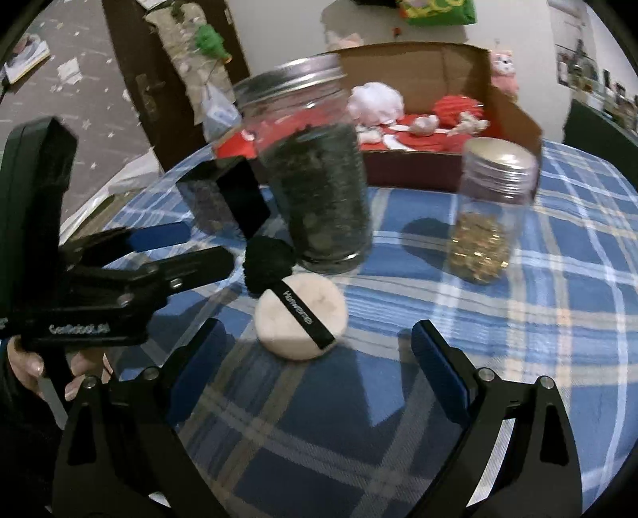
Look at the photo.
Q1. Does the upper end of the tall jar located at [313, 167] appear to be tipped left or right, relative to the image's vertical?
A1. Left.

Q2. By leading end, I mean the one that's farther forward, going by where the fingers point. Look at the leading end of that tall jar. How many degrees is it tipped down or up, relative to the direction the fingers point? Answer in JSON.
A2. {"direction": "down", "degrees": 61}

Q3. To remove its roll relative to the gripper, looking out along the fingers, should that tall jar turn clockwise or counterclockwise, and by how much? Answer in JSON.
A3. {"turn": "clockwise", "degrees": 16}

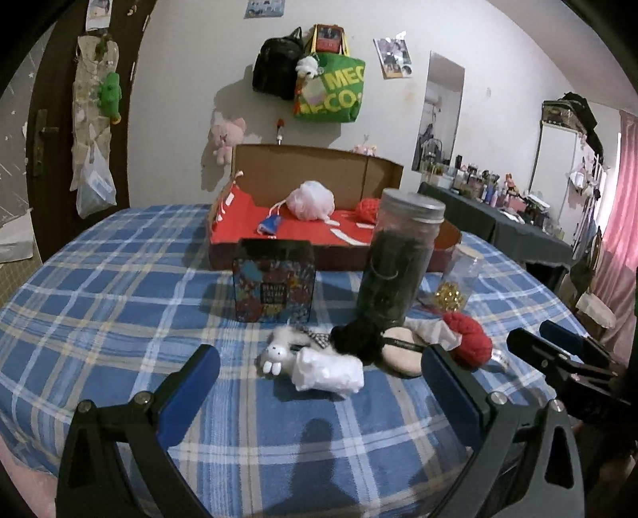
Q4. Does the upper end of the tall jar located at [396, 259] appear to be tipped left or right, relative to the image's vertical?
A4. Right.

